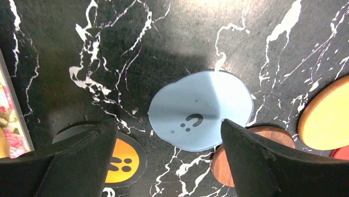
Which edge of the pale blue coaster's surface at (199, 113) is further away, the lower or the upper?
Lower
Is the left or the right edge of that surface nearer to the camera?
Left
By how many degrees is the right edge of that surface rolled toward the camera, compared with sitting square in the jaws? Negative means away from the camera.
-6
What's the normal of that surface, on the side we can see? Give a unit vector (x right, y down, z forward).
x=0.12, y=0.51, z=-0.85
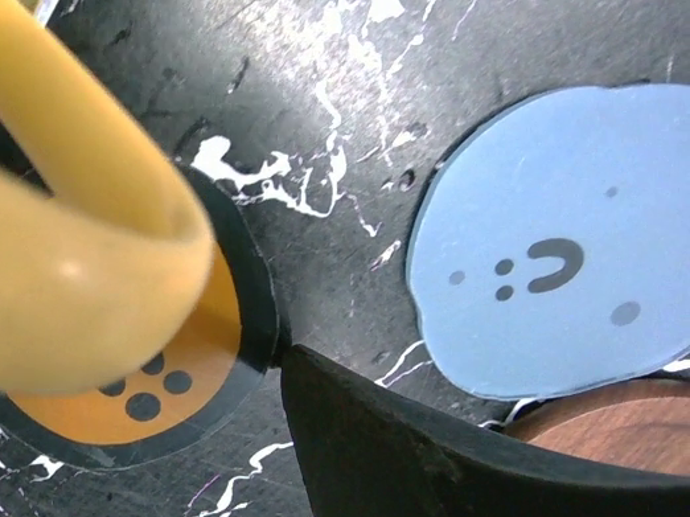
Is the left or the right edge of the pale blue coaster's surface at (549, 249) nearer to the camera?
Left
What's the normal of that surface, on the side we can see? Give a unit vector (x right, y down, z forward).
x=0.34, y=0.41, z=-0.85
